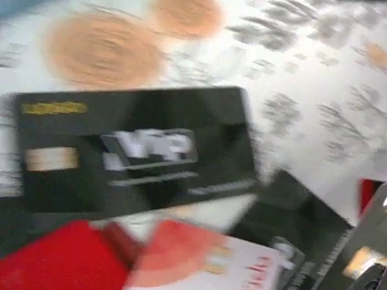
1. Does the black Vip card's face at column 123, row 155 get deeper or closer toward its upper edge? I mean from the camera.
deeper
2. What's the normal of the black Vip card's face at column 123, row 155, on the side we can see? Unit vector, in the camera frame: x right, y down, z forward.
[0.18, -0.26, -0.95]
